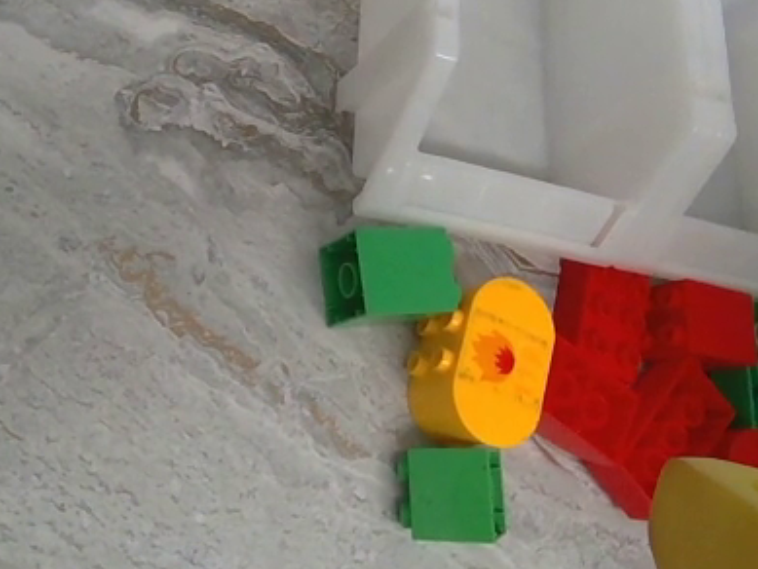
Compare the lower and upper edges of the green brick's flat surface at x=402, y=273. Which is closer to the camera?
Lower.

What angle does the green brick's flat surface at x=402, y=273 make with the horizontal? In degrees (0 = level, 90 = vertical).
1°.

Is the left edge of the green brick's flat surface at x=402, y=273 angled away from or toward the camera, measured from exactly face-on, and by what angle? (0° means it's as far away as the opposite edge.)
Toward by 31°.

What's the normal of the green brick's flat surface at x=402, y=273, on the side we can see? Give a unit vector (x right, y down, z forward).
(0.48, -0.17, -0.86)

